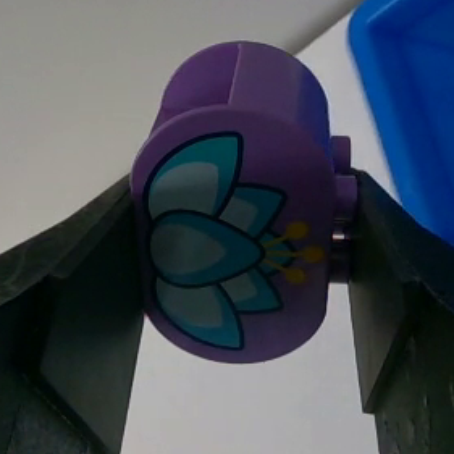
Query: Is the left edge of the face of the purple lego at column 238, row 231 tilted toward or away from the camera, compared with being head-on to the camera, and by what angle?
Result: 4 degrees away from the camera
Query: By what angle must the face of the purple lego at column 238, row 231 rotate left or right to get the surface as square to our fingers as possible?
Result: 0 degrees
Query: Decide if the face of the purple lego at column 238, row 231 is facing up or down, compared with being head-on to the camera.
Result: down
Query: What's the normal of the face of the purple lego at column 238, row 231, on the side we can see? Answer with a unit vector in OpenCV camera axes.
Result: (-0.07, 0.57, -0.82)
